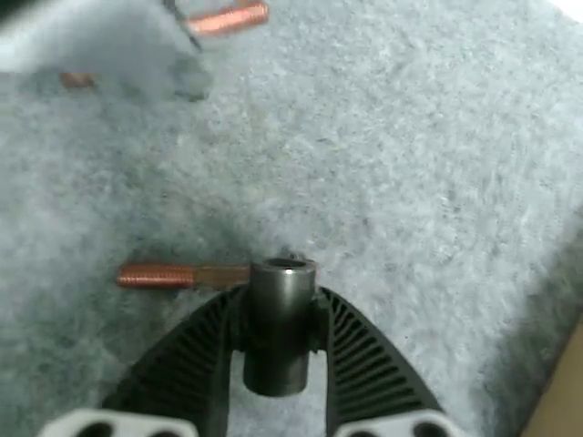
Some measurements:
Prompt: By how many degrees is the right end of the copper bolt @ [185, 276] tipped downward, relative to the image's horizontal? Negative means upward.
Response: 1

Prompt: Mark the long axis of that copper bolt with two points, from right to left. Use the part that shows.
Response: [248, 277] and [117, 275]

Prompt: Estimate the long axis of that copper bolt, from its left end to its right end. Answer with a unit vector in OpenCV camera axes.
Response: x=0.97, y=0.06, z=0.23

